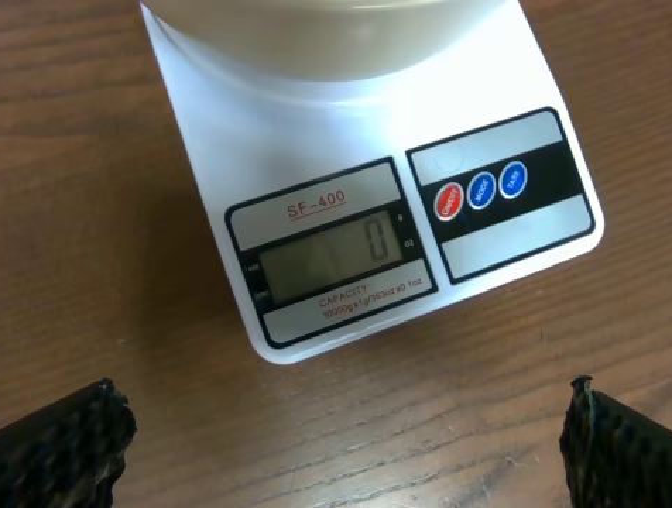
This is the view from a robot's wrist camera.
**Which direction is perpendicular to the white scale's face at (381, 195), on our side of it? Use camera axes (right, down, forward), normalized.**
(0.10, -0.04, -0.99)

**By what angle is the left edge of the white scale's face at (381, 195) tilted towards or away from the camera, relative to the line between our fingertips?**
7° towards the camera

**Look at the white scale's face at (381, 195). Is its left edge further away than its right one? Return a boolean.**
false

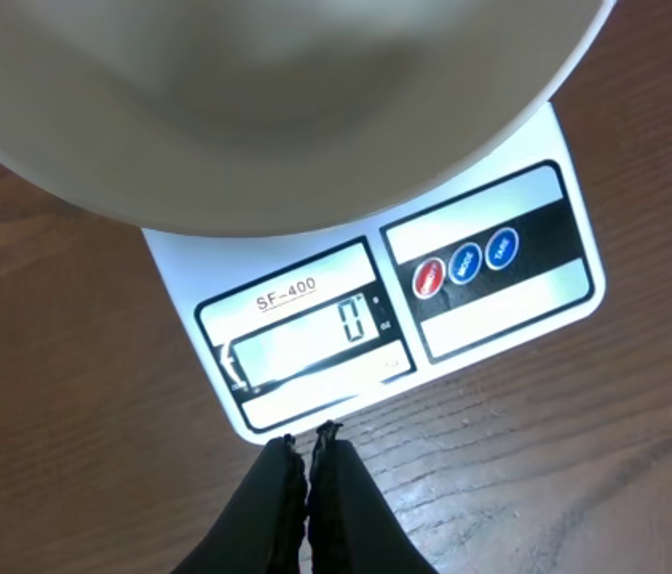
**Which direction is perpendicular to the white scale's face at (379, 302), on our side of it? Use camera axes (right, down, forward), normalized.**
(0.09, 0.19, -0.98)

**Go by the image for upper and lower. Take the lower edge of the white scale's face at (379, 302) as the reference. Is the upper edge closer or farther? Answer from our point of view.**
closer

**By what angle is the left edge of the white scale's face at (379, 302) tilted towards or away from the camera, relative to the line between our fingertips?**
2° towards the camera

